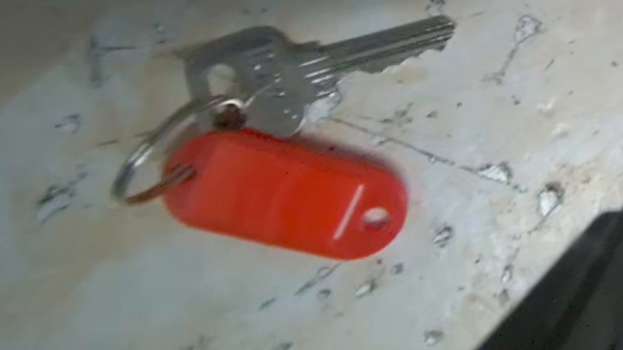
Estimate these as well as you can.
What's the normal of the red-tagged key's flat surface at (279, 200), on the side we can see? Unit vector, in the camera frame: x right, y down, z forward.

(-0.28, 0.40, -0.87)

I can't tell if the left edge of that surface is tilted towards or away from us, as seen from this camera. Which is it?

away

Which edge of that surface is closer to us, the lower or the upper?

upper

